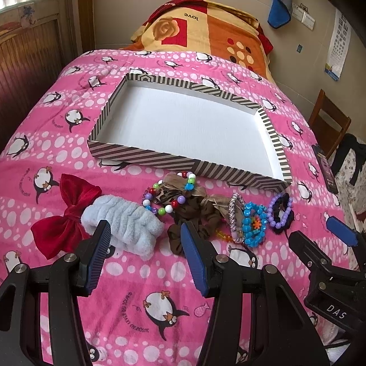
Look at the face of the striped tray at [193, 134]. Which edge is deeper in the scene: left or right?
The right edge.
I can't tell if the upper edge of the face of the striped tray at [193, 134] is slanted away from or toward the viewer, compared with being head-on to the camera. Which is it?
Away from the viewer.
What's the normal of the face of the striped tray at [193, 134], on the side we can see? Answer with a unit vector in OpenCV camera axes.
(0.25, -0.49, -0.84)
